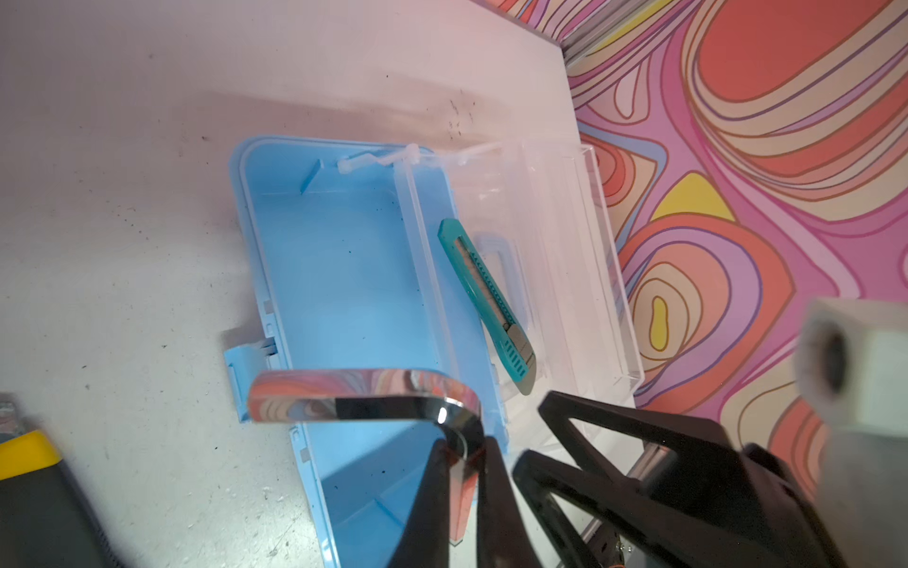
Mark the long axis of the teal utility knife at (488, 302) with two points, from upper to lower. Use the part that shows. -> (443, 219) and (536, 389)
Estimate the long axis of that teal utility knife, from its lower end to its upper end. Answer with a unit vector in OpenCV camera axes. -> [-0.51, -0.83, -0.23]
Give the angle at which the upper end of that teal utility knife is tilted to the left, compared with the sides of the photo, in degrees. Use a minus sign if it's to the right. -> 29
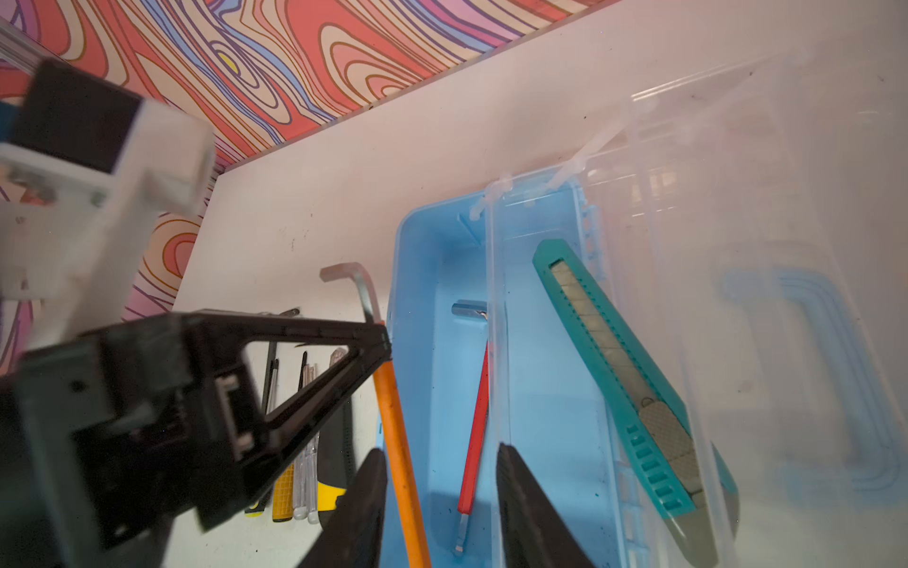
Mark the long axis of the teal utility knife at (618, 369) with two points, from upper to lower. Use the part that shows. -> (548, 238) and (723, 565)
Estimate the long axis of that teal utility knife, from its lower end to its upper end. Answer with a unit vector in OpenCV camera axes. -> [-0.28, -0.82, 0.50]
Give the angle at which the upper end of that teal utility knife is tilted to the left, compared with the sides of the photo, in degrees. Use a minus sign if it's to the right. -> 28
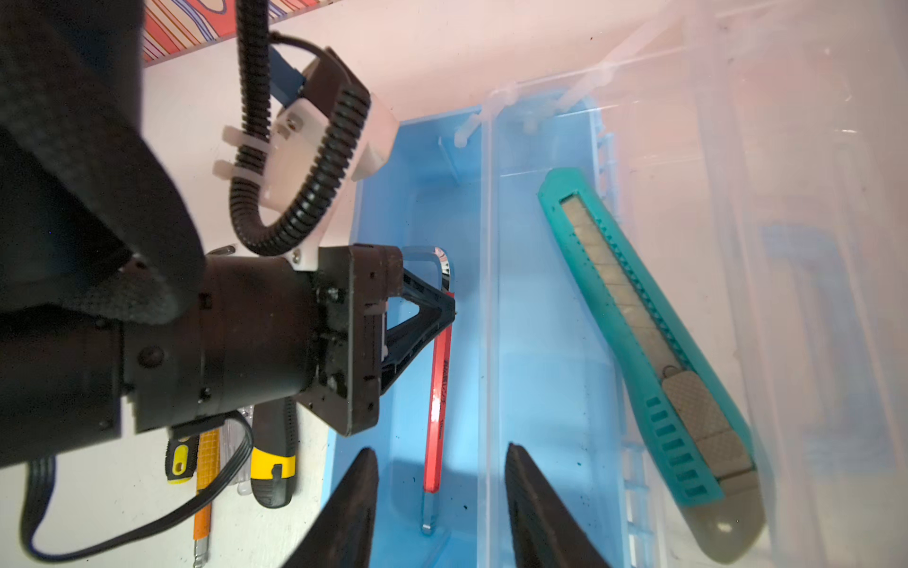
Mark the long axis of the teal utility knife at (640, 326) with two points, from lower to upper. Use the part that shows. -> (769, 561) and (553, 169)
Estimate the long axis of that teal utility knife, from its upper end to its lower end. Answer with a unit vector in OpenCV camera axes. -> [0.33, 0.88, -0.35]
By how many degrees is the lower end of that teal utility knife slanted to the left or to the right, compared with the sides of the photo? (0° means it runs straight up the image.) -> 29 degrees right
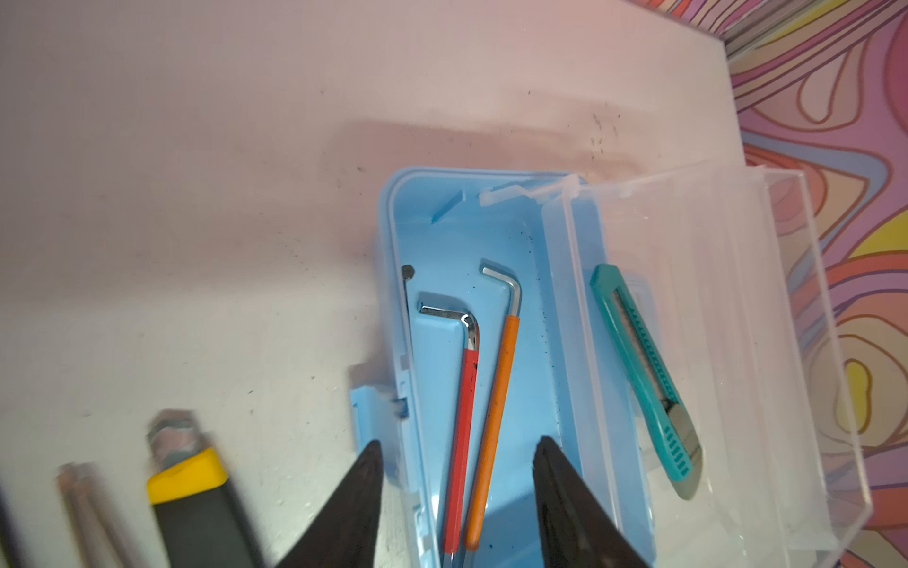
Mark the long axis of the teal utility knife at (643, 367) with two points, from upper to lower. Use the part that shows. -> (600, 264) and (699, 498)
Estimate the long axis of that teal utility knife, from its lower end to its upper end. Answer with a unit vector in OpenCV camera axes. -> [-0.44, -0.89, -0.09]
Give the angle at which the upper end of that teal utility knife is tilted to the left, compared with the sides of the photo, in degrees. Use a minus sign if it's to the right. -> 23
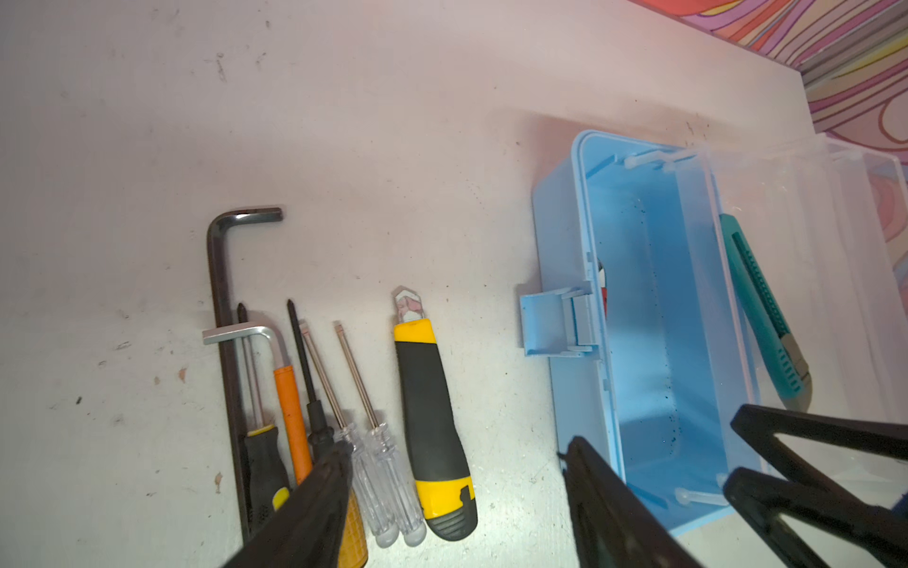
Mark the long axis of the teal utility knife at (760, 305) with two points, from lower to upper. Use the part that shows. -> (804, 411) and (721, 213)
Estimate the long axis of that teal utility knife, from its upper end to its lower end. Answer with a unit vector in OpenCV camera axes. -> [0.36, 0.93, -0.05]
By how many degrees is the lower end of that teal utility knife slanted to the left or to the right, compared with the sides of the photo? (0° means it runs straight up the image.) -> 23 degrees right
